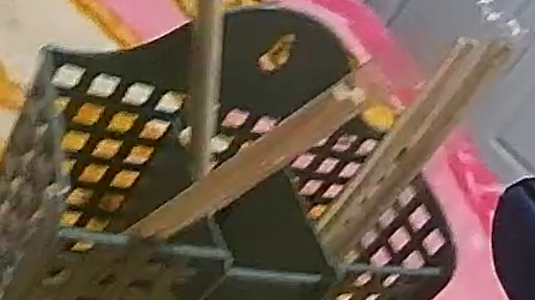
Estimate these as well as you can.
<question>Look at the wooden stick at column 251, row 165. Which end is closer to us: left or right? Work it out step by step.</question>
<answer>Ends: right column 366, row 85; left column 134, row 242
Axis, left to right (right, down, forward): (0.65, -0.45, -0.61)
Result: Right.</answer>
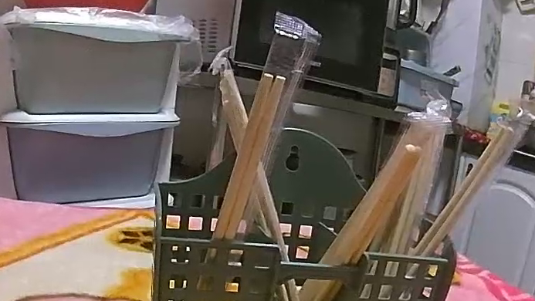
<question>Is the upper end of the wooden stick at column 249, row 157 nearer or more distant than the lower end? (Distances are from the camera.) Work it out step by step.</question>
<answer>Ends: upper column 275, row 74; lower column 223, row 241
Axis, lower to upper (right, down, forward): (0.30, -0.91, -0.30)
Result: Nearer.</answer>
